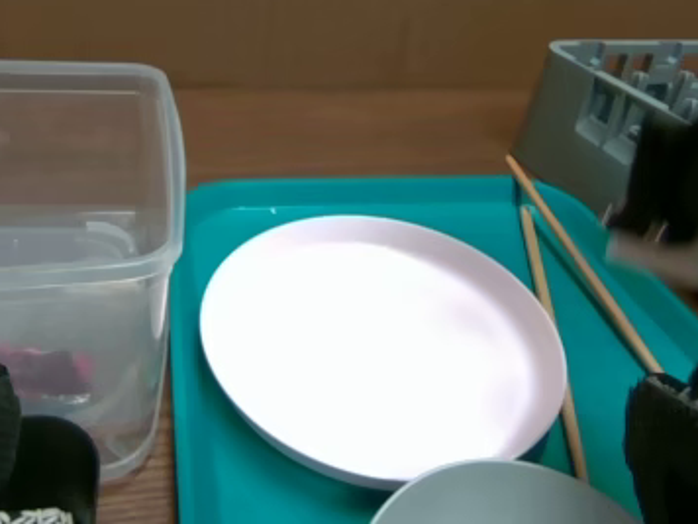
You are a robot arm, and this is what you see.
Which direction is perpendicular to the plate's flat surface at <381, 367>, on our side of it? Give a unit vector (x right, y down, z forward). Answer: x=0.15, y=-0.77, z=-0.62
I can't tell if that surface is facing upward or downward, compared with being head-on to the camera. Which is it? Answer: Up.
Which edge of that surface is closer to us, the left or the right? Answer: Left.
